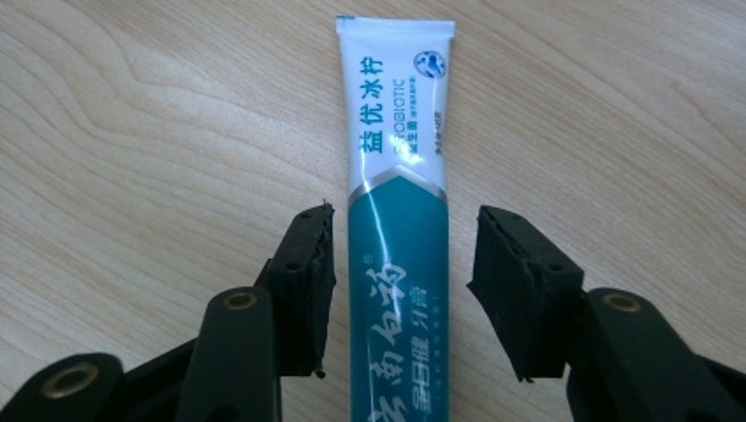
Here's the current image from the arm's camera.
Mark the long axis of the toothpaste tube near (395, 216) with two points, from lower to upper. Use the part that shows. (405, 421) and (385, 14)
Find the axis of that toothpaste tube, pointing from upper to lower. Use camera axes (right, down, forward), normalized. x=0.03, y=0.97, z=-0.24
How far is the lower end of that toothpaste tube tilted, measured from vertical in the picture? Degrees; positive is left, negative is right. -3
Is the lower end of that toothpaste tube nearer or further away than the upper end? Nearer
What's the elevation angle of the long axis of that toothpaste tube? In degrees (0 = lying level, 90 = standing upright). 6 deg
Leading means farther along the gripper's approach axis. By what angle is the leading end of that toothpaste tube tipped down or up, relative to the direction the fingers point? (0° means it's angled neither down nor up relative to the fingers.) Up by 58 deg
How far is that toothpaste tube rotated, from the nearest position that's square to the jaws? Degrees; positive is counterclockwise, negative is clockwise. 2
